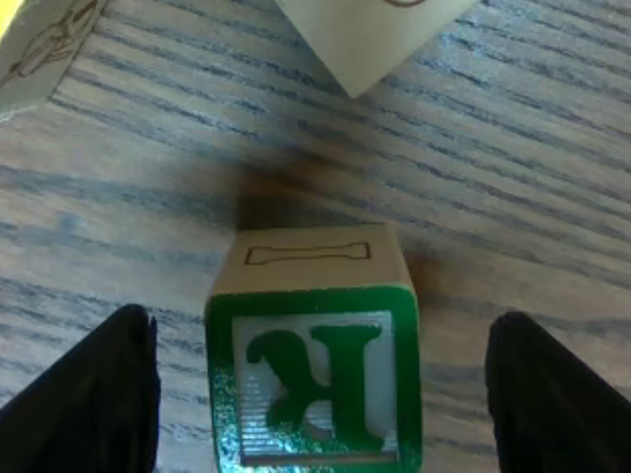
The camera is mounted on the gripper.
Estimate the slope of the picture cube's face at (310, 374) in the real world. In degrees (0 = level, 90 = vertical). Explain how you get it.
Normal (right, down, forward): x=0.00, y=0.21, z=-0.98
Up: x=-0.02, y=0.29, z=-0.96
Result: 5°
